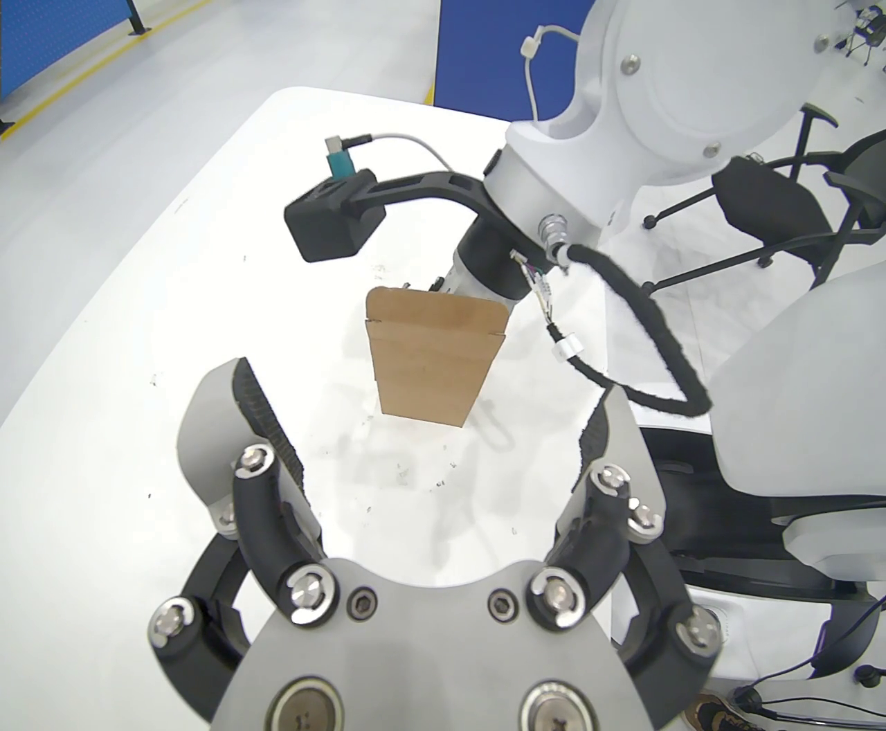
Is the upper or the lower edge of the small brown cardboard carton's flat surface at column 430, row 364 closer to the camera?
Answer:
the upper edge
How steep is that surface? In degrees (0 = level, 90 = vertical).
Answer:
88°
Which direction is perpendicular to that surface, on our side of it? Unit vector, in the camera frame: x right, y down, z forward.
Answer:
[-0.13, 0.86, -0.50]
